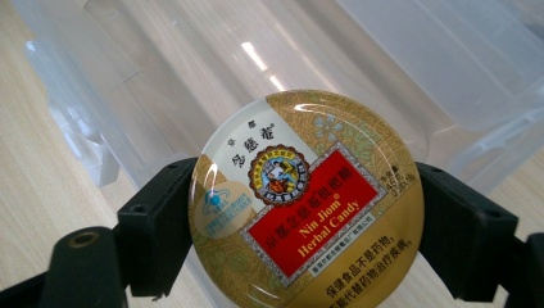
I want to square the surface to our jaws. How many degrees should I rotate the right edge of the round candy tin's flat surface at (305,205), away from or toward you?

Turn it away from me by 2°.

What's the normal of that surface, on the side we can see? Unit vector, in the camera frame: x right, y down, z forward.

x=-0.03, y=-0.11, z=-0.99

